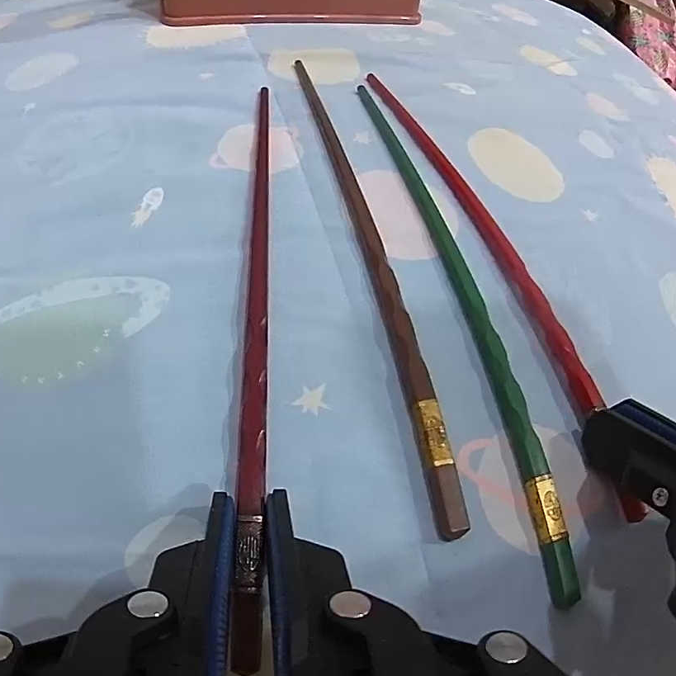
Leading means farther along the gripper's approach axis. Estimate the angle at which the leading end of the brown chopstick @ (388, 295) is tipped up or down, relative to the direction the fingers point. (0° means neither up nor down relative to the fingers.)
46 degrees up

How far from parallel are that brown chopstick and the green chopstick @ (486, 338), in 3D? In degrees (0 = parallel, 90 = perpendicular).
1 degree

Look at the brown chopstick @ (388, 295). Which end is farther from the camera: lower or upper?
the upper end

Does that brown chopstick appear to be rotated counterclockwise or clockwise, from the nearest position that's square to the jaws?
counterclockwise

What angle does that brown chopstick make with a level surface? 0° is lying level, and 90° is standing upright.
0 degrees

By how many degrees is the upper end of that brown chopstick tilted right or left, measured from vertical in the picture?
18 degrees left

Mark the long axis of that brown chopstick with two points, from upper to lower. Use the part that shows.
(295, 60) and (455, 539)

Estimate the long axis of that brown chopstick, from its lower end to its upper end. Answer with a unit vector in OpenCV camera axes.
(-0.20, -0.84, 0.51)

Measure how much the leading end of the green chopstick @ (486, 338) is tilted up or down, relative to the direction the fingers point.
46 degrees up

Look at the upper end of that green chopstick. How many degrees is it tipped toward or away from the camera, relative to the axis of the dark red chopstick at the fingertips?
6 degrees toward the camera

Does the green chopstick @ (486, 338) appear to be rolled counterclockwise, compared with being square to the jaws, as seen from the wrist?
yes

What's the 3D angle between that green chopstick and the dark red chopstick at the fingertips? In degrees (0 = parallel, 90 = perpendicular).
10 degrees

